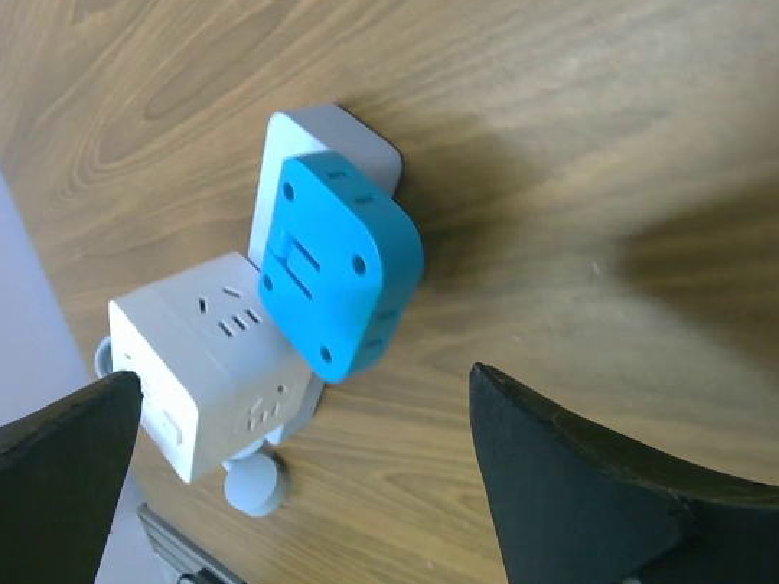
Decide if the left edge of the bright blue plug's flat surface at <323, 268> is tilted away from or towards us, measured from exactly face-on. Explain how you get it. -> Normal (right, down, forward): x=-0.72, y=0.28, z=-0.64
Result: Away
